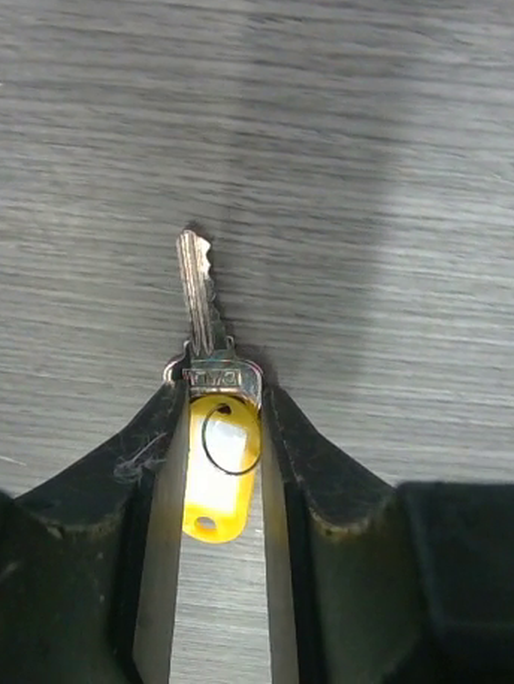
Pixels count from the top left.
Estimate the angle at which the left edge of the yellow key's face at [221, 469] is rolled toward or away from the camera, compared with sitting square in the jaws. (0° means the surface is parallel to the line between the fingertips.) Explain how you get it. Normal (right, down, forward): (0.02, 0.39, -0.92)
Line between the fingertips: (1.00, 0.01, 0.05)
Result: away from the camera by 1°
